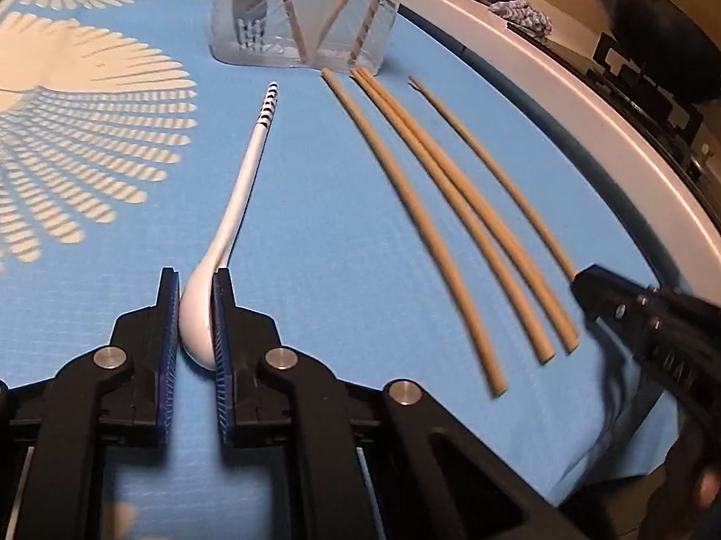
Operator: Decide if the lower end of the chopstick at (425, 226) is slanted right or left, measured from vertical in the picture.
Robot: right
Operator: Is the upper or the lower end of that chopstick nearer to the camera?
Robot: the lower end
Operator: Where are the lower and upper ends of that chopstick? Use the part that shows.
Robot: (501, 393) and (324, 69)
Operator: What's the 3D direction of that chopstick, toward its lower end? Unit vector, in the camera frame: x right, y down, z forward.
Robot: [0.32, 0.79, -0.52]
